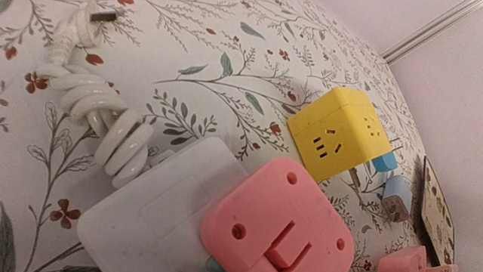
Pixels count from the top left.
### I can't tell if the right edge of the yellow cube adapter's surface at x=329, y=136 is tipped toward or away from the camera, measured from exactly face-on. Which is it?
toward

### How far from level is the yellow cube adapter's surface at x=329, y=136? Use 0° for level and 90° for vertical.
90°

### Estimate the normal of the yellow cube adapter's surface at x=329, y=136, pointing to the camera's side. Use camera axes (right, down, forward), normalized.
x=-0.75, y=0.10, z=-0.65

